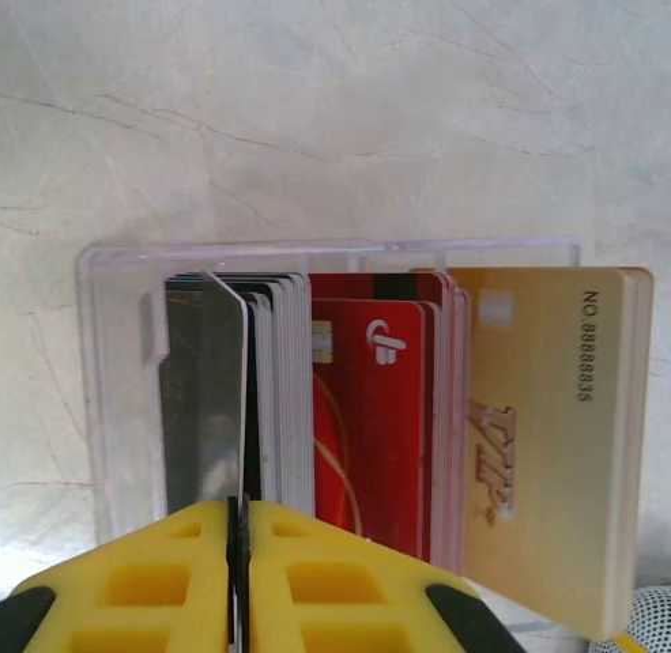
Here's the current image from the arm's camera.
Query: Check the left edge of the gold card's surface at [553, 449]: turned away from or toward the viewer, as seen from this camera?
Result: Away from the viewer.
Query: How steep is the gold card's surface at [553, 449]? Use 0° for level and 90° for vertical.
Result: 65°.
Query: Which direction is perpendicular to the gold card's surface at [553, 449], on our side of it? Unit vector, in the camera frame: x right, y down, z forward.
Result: x=-0.64, y=0.06, z=-0.77
